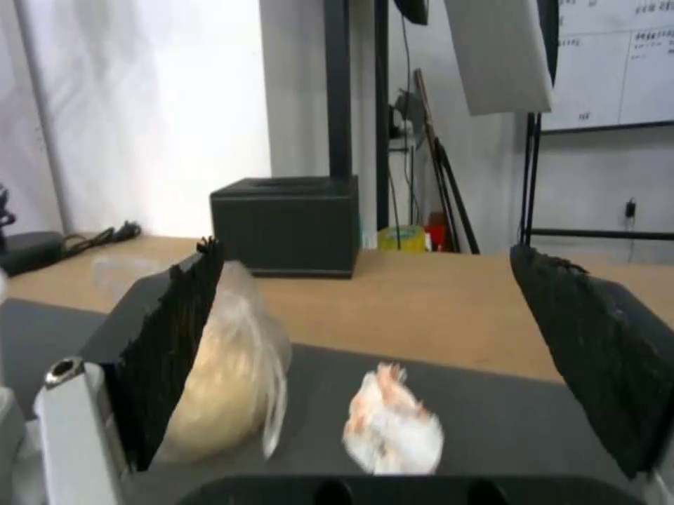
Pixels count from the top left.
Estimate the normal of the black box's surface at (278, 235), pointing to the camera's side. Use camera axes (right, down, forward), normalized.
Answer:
x=-0.15, y=0.44, z=-0.88
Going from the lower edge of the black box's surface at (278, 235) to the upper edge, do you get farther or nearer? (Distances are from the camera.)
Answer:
Nearer.
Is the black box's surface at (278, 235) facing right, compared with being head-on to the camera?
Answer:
No.
